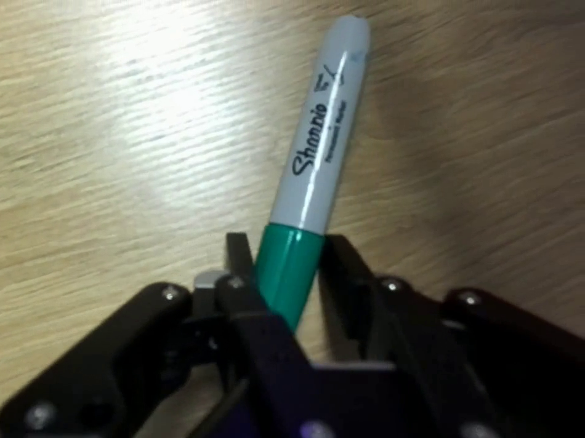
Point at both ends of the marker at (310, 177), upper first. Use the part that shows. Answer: (352, 15) and (272, 323)
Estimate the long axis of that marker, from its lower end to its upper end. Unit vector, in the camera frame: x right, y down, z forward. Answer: [0.24, -0.93, 0.28]
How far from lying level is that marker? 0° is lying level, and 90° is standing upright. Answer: 5 deg
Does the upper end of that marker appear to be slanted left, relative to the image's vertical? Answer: no
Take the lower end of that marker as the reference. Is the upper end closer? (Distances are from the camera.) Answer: no
